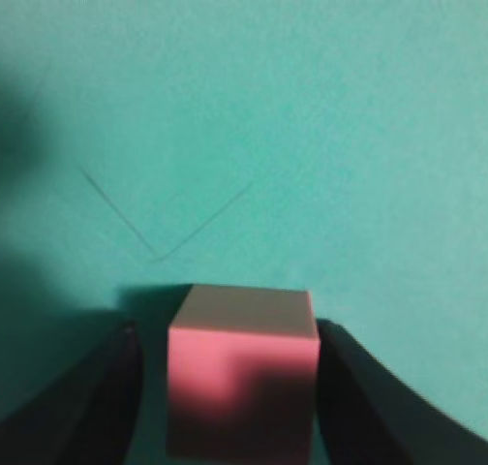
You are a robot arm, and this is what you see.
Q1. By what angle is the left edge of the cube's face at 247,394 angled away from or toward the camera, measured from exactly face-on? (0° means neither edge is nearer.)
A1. 5° away

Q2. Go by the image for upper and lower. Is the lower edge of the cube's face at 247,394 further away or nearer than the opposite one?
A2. further away

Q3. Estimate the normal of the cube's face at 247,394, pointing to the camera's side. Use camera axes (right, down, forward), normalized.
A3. x=-0.08, y=0.18, z=-0.98

